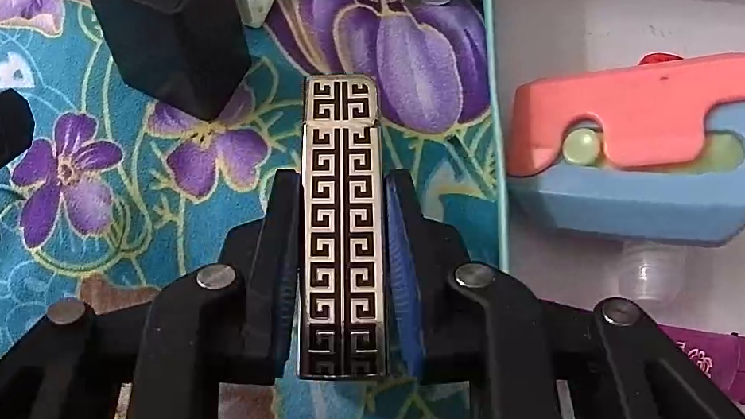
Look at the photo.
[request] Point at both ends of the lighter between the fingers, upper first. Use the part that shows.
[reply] (343, 75) and (344, 380)
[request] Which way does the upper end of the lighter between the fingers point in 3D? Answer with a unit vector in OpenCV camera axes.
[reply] (-0.03, -0.93, 0.37)
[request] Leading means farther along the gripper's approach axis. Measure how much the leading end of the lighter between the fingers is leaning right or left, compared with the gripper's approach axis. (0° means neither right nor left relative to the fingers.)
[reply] 0 degrees.
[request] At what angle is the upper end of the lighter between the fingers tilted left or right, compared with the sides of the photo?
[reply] 0 degrees.
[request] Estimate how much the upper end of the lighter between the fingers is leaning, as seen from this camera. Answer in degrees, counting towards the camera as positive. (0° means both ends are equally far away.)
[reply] -22
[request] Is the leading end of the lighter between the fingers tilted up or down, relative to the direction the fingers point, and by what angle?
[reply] Up by 35 degrees.
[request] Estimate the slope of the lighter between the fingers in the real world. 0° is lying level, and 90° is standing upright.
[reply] 6 degrees.
